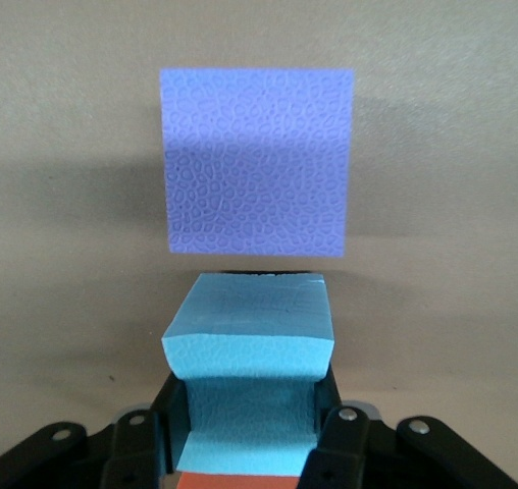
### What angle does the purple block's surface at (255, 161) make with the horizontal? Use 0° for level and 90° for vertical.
4 deg

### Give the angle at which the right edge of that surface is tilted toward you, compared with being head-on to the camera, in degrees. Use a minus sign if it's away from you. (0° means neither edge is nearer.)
6

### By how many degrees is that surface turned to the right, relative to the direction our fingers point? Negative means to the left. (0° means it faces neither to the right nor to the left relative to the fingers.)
-3

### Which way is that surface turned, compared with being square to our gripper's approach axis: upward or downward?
downward

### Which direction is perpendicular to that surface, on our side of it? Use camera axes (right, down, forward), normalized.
(-0.10, 0.32, -0.94)

